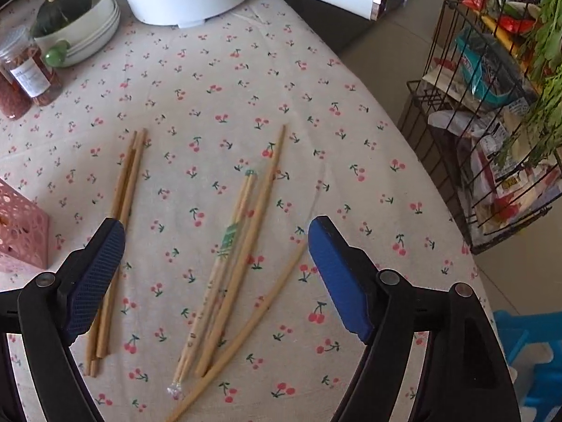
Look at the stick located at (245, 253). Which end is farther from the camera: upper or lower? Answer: The upper end.
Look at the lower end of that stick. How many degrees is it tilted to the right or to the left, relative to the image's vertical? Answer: To the left by 19°.
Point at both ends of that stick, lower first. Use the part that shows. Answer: (198, 377) and (284, 125)
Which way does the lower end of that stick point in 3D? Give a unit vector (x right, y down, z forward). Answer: [-0.25, 0.91, -0.34]
